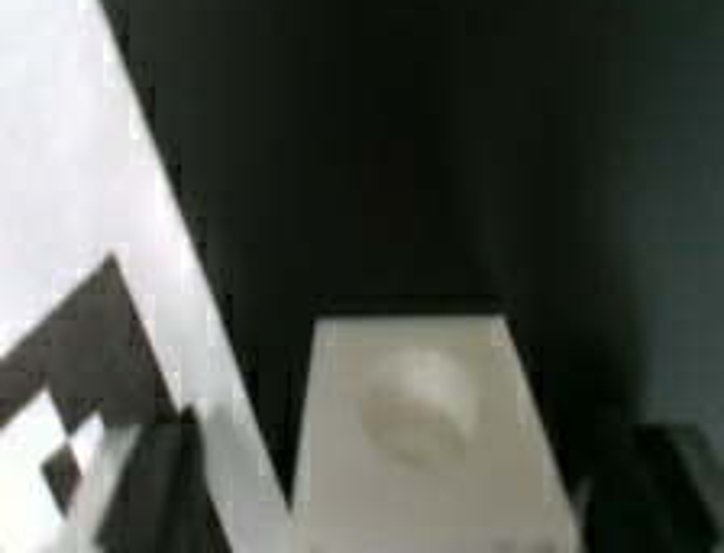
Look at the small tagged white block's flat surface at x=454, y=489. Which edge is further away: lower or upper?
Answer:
the upper edge
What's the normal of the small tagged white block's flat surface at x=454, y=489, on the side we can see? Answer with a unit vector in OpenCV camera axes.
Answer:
x=-0.02, y=-0.93, z=-0.37
